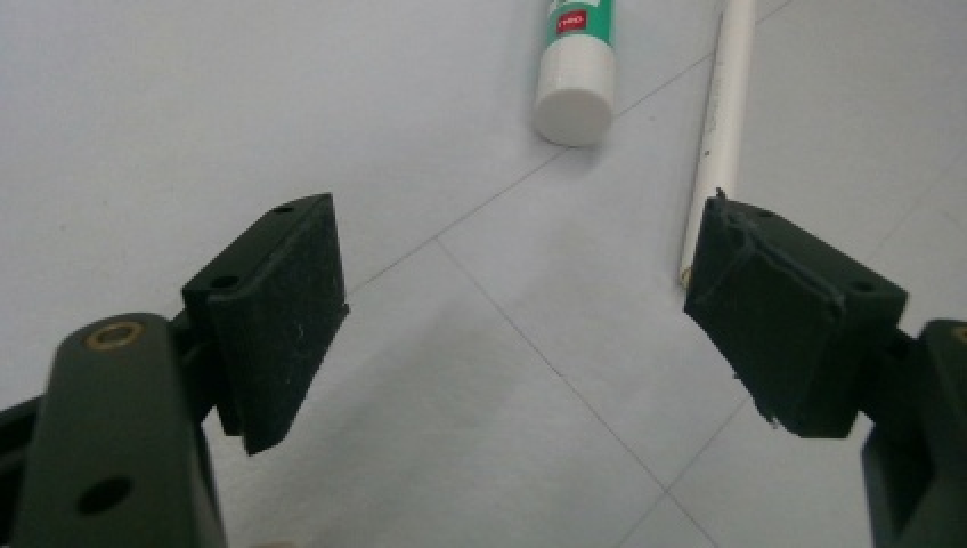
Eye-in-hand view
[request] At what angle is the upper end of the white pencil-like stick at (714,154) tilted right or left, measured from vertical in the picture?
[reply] 13 degrees right
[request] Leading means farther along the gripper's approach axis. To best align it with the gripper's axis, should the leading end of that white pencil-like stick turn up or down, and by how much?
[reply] Turn it 46 degrees down
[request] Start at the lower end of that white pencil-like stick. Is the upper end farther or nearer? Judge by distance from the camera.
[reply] Farther
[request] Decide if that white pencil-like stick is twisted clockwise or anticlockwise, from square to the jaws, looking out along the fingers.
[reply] Clockwise
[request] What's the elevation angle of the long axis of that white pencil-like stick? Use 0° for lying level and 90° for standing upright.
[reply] 3 degrees
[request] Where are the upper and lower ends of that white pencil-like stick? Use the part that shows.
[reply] (748,0) and (684,286)
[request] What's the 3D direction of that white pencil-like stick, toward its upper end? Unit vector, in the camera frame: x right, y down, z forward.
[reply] (0.36, -0.84, 0.41)
